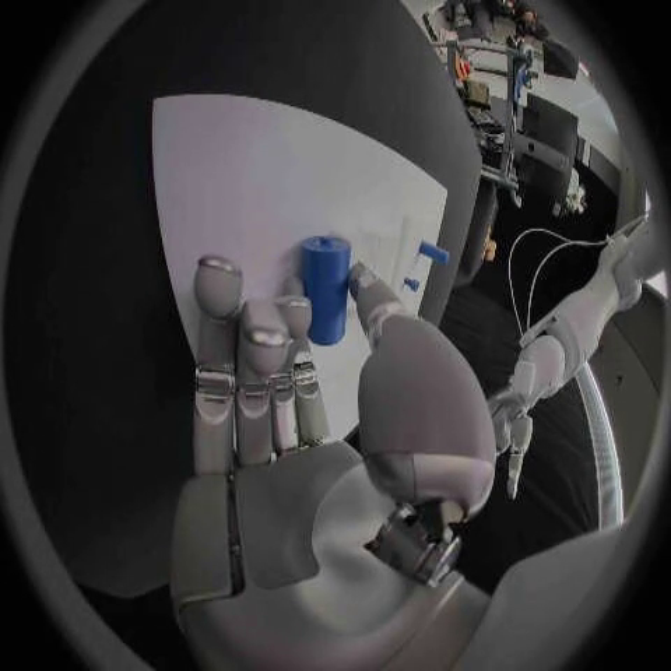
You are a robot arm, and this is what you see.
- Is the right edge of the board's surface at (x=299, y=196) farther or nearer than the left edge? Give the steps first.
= Normal (right, down, forward): [0.67, 0.46, -0.58]
Result: Farther.
